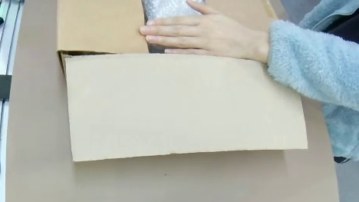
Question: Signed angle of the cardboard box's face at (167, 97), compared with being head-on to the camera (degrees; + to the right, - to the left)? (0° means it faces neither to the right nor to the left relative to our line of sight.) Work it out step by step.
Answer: Normal (right, down, forward): (0.27, -0.42, -0.87)
Result: 15

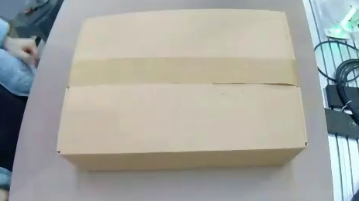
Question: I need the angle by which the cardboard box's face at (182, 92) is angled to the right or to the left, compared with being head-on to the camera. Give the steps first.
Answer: Normal (right, down, forward): (-0.08, -0.46, -0.88)
Result: 4° left

